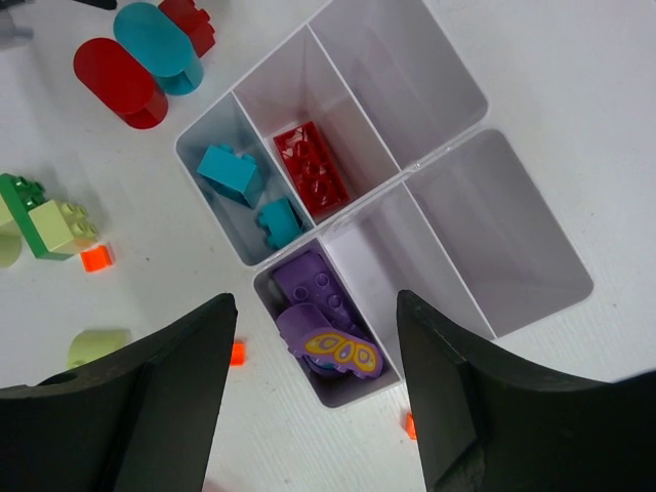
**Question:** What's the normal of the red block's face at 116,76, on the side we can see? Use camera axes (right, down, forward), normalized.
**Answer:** (0.06, -0.09, -0.99)

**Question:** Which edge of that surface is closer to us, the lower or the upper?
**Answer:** lower

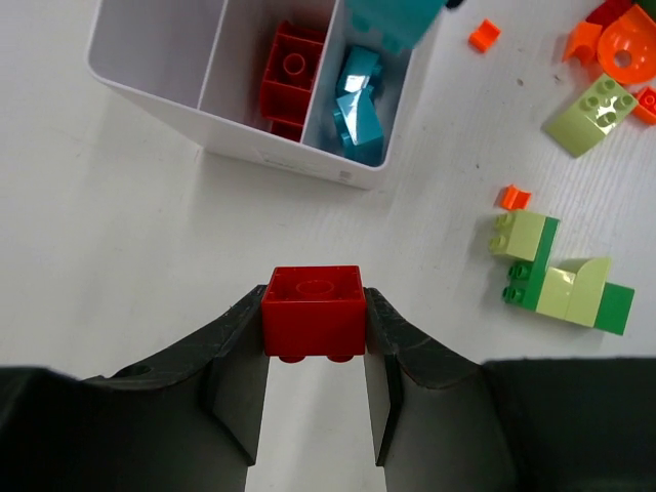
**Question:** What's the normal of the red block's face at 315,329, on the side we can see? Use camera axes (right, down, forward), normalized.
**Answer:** (-0.04, 0.33, -0.94)

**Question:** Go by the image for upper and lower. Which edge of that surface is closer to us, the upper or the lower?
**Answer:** upper

